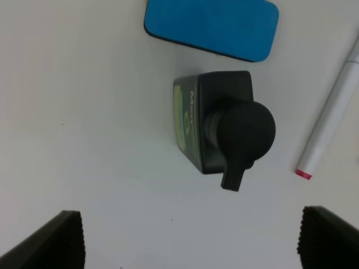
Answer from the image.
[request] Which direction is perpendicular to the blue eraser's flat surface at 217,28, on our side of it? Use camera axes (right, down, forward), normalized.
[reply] [0.18, 0.20, -0.96]
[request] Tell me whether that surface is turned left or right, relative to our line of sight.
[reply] right
